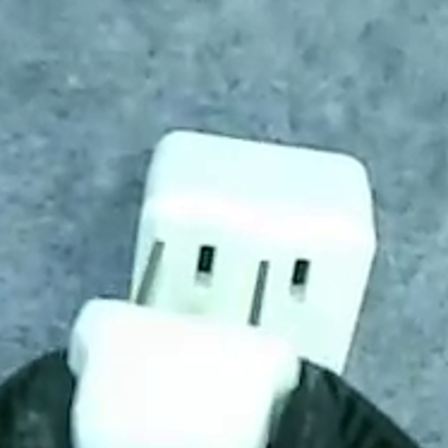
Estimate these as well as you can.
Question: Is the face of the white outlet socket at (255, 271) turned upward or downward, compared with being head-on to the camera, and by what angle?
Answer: downward by 29 degrees

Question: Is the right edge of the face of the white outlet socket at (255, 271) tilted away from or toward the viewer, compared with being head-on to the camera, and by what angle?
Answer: away from the viewer by 2 degrees

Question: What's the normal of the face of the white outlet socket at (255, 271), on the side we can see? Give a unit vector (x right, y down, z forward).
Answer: [0.00, 0.44, -0.90]

